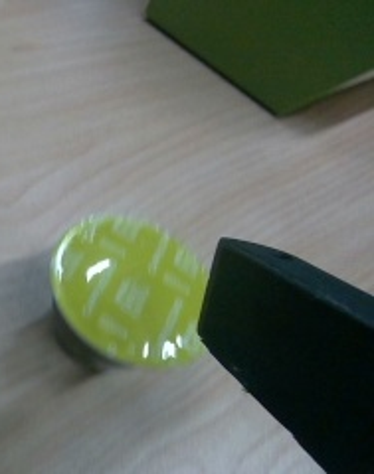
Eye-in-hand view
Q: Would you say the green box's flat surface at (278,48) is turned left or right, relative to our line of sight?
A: Left
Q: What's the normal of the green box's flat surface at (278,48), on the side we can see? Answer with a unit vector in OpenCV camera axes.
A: [-0.62, 0.31, -0.72]
